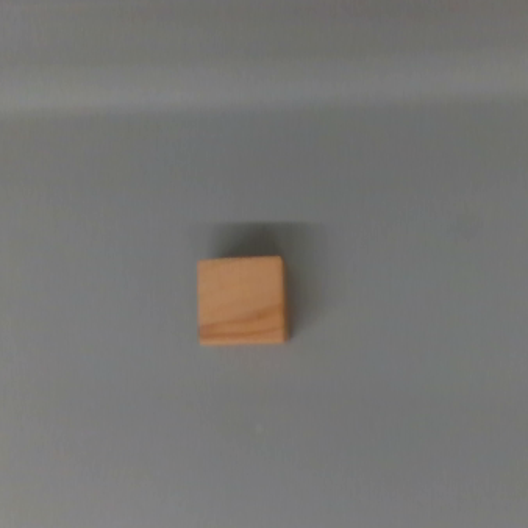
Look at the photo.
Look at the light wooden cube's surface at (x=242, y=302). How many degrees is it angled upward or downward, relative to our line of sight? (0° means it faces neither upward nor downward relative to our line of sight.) 2 deg upward
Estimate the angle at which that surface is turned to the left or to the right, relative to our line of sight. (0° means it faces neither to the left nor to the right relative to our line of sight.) 6 deg to the left
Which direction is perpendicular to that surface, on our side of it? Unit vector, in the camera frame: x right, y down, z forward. x=-0.09, y=-0.07, z=-0.99
